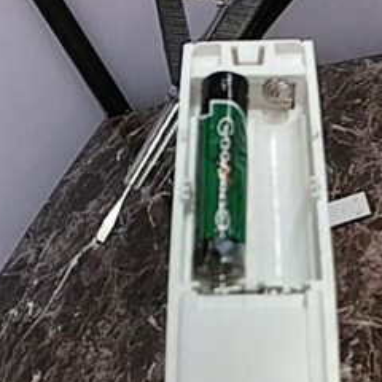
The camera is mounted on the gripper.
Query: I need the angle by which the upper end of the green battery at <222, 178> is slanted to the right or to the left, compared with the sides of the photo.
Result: Right by 1 degree.
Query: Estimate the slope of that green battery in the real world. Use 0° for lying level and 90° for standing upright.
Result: 21 degrees.
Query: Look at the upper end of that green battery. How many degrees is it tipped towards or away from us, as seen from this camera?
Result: Away by 32 degrees.
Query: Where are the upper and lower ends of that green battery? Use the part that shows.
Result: <225, 72> and <221, 283>
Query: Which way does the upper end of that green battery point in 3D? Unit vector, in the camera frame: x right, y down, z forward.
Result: (0.04, -0.87, 0.49)
